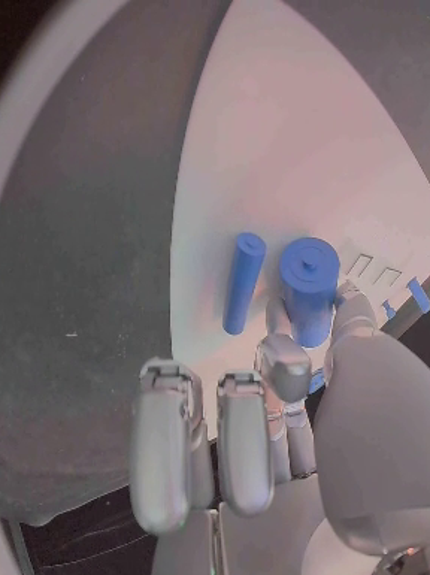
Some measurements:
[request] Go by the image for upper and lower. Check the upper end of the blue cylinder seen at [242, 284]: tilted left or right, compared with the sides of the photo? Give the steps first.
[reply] Ends: upper [255, 234]; lower [231, 334]
Result: right
